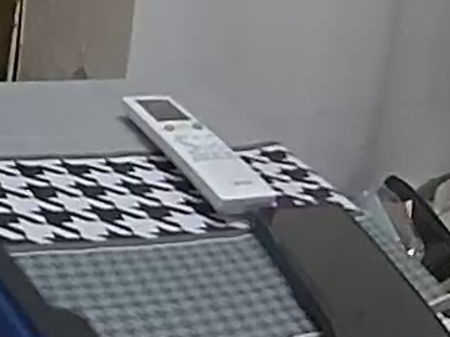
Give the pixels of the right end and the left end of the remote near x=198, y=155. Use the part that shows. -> x=263, y=219 and x=129, y=91
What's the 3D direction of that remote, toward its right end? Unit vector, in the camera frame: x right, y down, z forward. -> x=0.52, y=0.43, z=-0.74
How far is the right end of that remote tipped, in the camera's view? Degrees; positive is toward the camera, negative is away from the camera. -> 51
